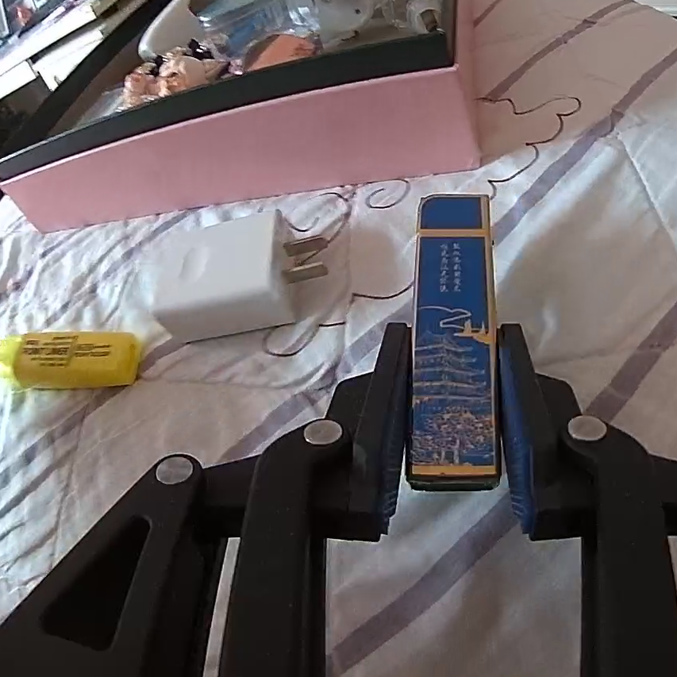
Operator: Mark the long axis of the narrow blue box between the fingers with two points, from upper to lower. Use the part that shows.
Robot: (450, 195) and (458, 490)
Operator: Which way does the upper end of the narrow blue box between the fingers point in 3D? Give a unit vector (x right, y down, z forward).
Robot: x=0.12, y=-0.86, z=0.50
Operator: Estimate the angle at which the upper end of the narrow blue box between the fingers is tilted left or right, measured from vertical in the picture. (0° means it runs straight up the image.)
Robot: 2° left
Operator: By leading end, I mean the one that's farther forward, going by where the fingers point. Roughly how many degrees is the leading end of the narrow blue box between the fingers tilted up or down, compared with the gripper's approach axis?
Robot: 31° up
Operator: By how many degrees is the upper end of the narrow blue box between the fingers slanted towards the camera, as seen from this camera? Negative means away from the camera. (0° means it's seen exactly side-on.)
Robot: -33
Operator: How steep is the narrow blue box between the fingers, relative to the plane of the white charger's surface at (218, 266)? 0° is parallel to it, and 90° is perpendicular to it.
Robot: 2°
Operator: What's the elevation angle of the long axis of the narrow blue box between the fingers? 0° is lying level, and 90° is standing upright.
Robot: 1°
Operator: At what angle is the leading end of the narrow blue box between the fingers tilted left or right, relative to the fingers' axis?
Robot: 1° left
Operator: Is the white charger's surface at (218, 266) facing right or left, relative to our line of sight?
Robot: left
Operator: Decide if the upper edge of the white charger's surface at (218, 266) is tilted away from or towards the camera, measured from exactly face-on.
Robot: away from the camera
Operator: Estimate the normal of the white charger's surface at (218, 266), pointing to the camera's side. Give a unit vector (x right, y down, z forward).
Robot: x=-0.34, y=-0.47, z=-0.81
